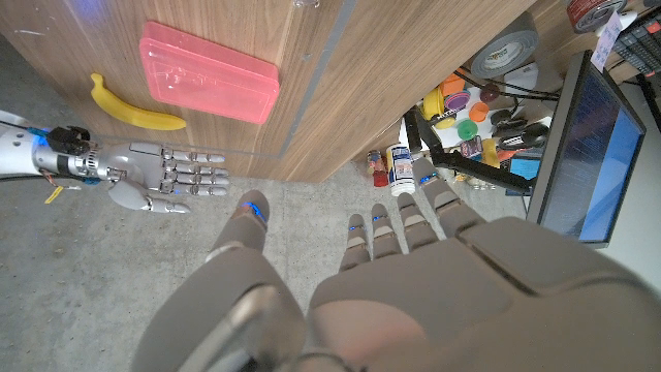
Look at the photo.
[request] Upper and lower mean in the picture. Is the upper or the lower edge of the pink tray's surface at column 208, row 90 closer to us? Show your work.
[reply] Normal (right, down, forward): (0.06, 0.94, -0.34)
Result: the upper edge
